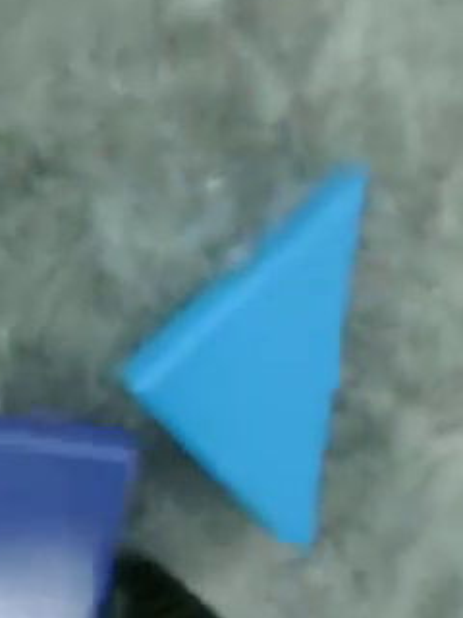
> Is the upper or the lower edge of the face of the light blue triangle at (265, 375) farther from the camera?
the lower edge
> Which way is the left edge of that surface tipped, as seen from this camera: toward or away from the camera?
toward the camera
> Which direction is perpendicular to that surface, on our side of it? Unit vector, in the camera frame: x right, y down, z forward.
x=0.30, y=0.22, z=-0.93
